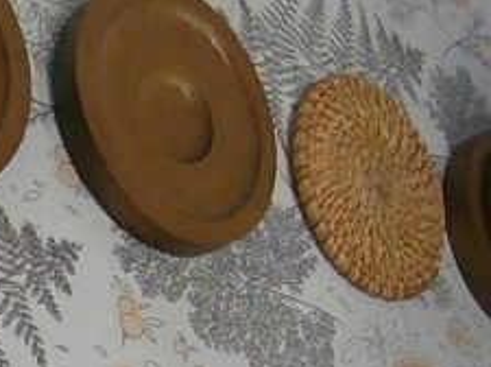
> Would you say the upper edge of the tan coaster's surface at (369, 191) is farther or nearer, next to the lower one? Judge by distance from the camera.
farther
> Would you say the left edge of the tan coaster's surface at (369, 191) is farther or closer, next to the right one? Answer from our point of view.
closer
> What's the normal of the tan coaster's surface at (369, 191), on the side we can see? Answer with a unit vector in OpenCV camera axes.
x=0.75, y=-0.41, z=-0.52
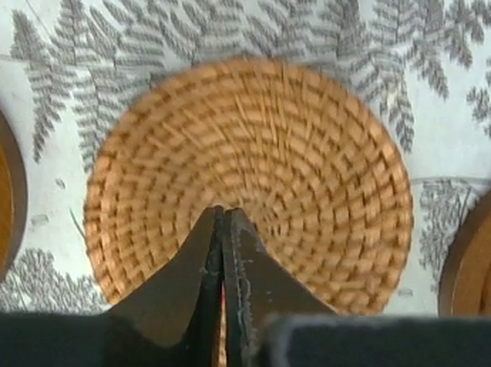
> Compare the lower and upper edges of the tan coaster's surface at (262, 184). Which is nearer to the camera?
the upper edge
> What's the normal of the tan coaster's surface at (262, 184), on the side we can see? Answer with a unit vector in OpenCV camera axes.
x=-0.02, y=0.16, z=-0.99
